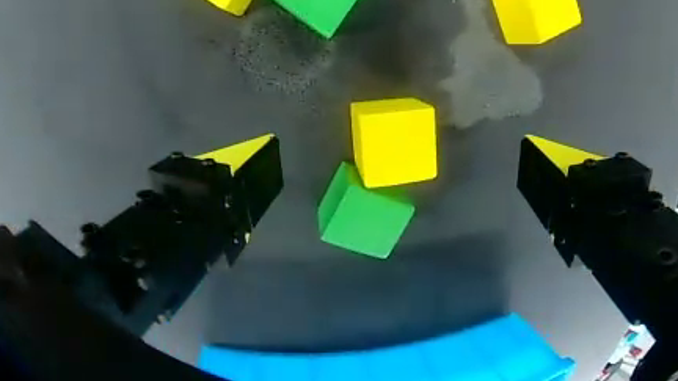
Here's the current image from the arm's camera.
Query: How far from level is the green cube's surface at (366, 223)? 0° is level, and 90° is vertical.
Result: 2°
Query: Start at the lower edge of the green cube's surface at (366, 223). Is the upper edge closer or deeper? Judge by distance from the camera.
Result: closer
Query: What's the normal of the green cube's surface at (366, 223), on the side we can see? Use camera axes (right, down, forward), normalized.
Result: (0.00, 0.41, -0.91)
